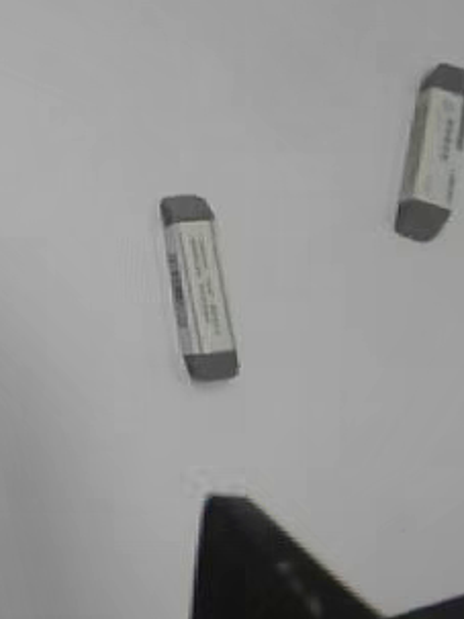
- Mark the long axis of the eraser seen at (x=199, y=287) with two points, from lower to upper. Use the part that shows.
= (x=213, y=380) and (x=185, y=194)
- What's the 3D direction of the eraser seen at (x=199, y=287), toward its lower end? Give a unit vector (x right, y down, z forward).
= x=0.15, y=0.98, z=-0.11
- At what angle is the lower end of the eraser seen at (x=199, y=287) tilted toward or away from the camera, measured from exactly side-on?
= toward by 8°
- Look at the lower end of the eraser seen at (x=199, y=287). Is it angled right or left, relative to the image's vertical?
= right
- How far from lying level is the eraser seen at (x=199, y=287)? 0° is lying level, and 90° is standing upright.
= 2°
